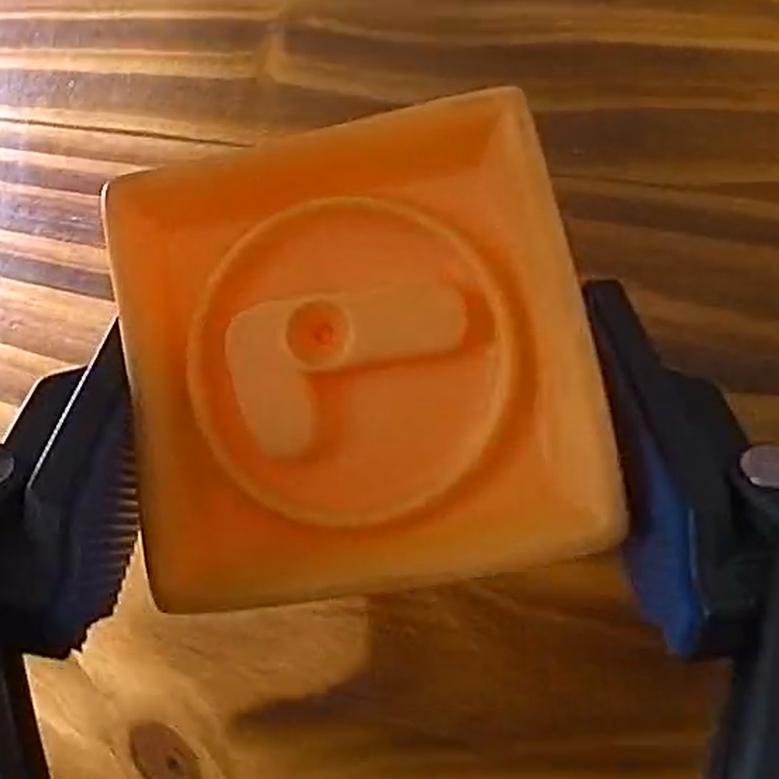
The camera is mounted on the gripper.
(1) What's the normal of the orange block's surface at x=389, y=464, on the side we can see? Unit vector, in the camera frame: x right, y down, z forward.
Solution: x=-0.11, y=-0.06, z=-0.99
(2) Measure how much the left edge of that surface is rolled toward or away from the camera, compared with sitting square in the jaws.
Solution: 8 degrees away.
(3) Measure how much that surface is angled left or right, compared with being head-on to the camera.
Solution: 7 degrees left.
